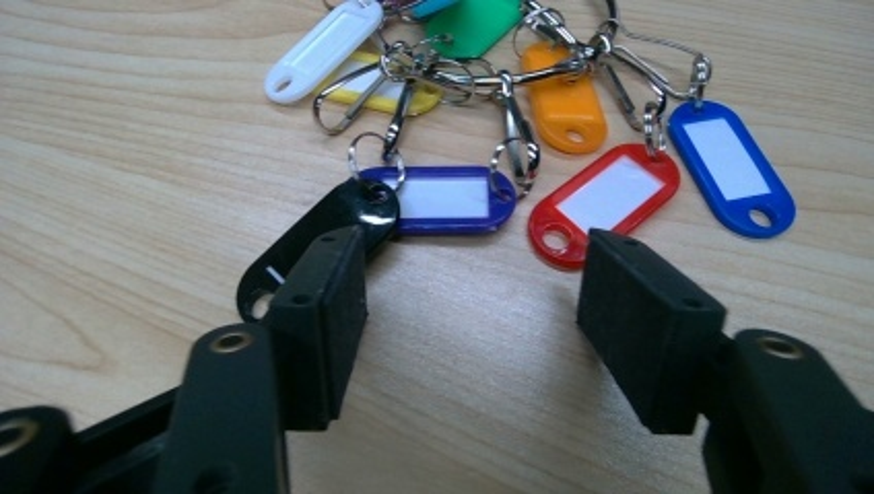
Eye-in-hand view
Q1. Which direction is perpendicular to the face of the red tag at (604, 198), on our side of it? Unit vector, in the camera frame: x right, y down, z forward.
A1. [0.01, -0.46, -0.89]

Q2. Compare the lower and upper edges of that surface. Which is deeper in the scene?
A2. upper

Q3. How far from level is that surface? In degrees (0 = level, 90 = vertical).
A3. 1 deg

